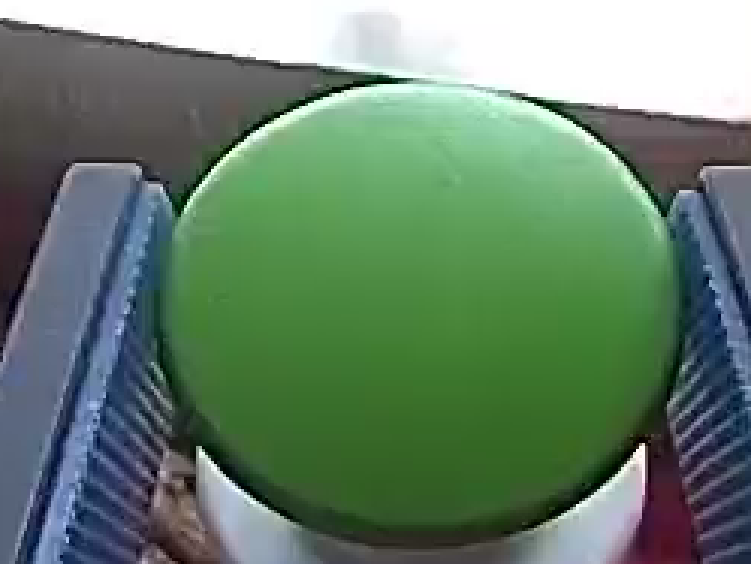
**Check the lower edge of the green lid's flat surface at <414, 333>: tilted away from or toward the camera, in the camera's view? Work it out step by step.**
Normal (right, down, forward): x=-0.04, y=-0.41, z=-0.91
Result: Toward the camera

